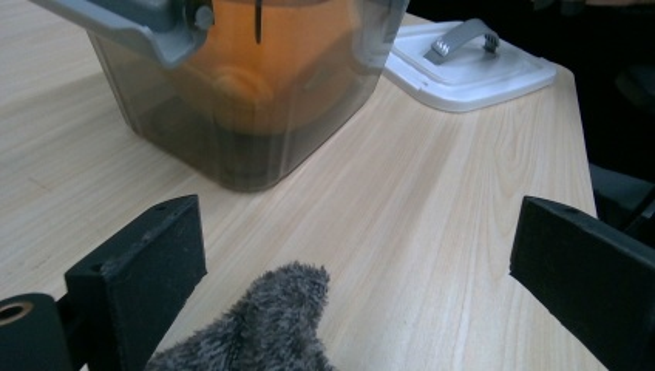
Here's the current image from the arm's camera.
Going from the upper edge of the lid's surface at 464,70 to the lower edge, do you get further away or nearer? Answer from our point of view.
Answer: nearer
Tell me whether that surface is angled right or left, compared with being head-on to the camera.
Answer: right
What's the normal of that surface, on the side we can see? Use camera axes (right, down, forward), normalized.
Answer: [0.15, -0.69, -0.71]
